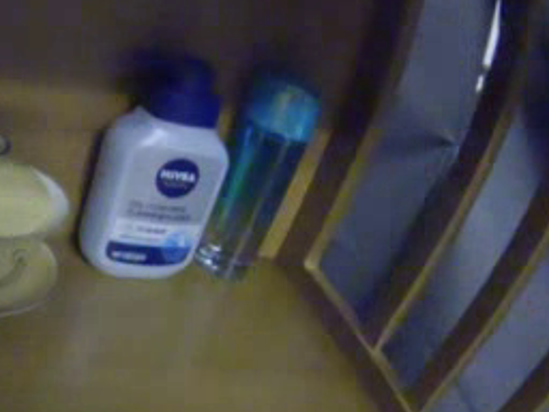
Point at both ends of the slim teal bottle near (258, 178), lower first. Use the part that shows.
(216, 277) and (291, 79)
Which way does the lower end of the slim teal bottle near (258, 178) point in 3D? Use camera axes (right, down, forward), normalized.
[-0.38, 0.86, 0.33]
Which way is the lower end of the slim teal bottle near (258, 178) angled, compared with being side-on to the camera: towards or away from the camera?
away
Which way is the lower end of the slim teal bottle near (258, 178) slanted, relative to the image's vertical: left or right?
left
